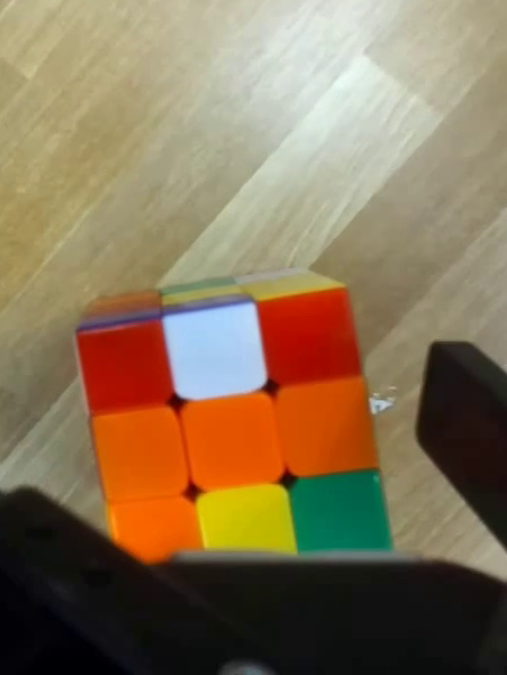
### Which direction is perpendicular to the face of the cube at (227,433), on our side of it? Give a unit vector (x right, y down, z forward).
x=0.12, y=0.04, z=-0.99

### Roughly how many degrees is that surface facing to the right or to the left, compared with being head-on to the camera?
5 deg right

